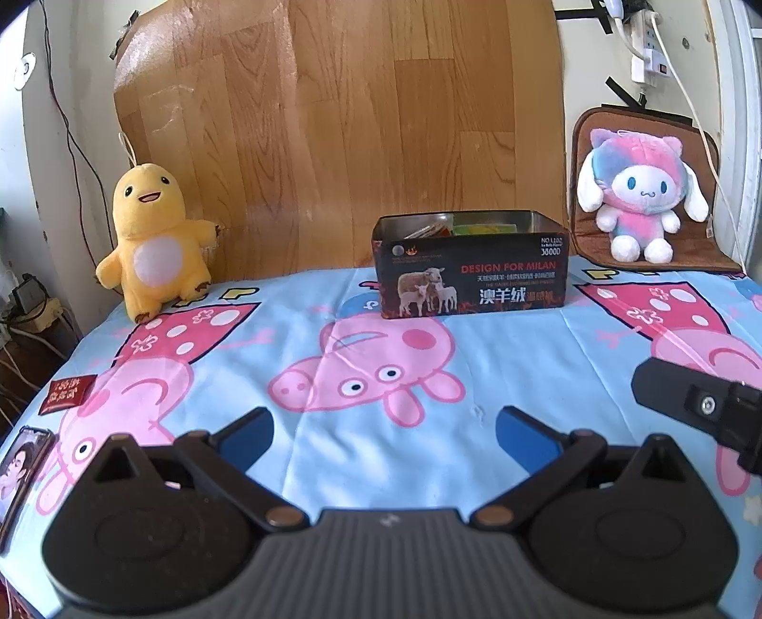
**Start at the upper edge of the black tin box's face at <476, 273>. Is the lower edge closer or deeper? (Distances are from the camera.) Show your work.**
Normal (right, down, forward): [-0.05, 0.43, -0.90]
Result: Deeper

